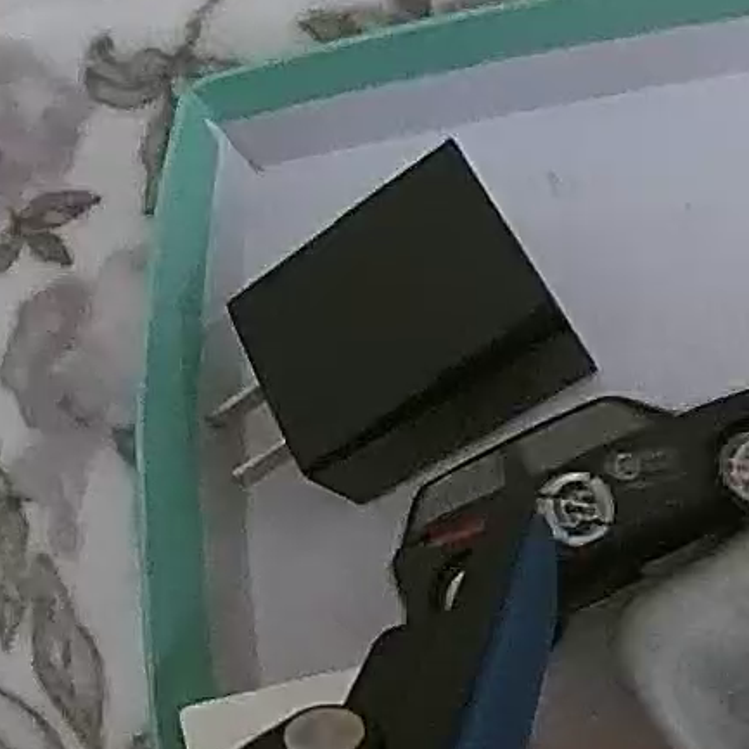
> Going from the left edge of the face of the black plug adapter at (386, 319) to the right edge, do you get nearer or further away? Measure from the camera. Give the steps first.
Normal (right, down, forward): x=-0.43, y=-0.28, z=-0.86
Result: nearer
